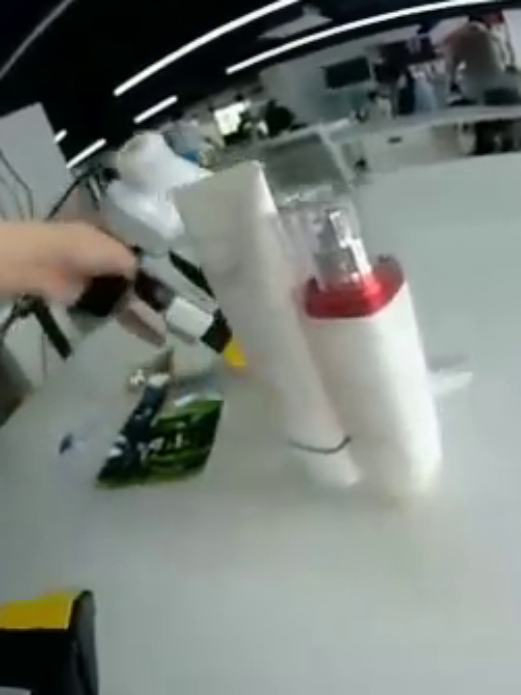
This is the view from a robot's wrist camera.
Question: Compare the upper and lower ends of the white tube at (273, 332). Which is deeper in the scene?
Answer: the lower end

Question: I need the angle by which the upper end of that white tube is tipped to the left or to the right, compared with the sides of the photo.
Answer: 21° to the left

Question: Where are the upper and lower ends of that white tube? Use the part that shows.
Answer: (213, 173) and (335, 490)

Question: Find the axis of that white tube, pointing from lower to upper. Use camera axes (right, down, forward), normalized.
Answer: x=-0.35, y=-0.85, z=-0.40

